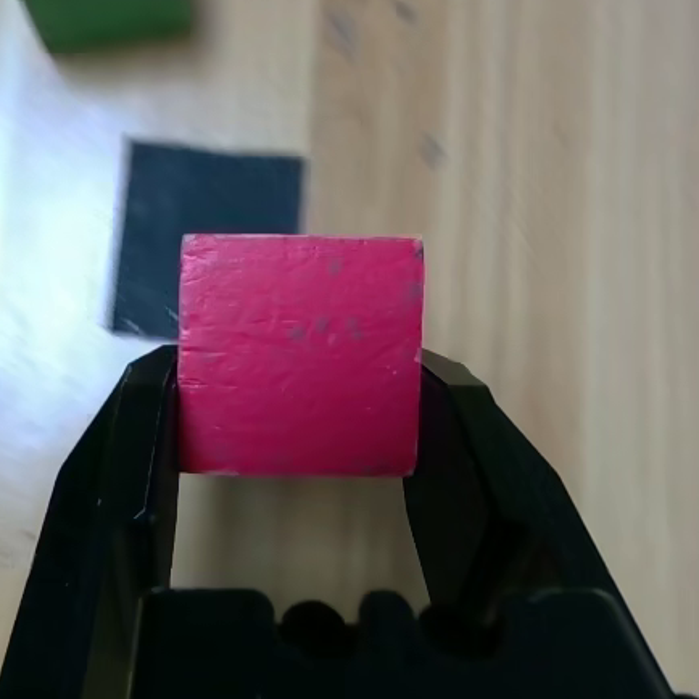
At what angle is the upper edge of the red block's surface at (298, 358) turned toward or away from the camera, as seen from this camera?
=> 5 deg toward the camera
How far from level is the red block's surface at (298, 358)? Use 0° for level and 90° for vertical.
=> 11 deg
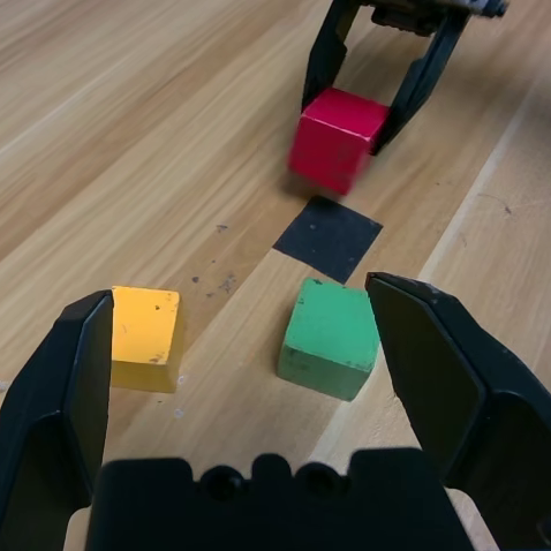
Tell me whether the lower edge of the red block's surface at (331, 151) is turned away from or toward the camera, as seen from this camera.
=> away from the camera
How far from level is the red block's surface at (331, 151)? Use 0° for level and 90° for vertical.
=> 82 deg
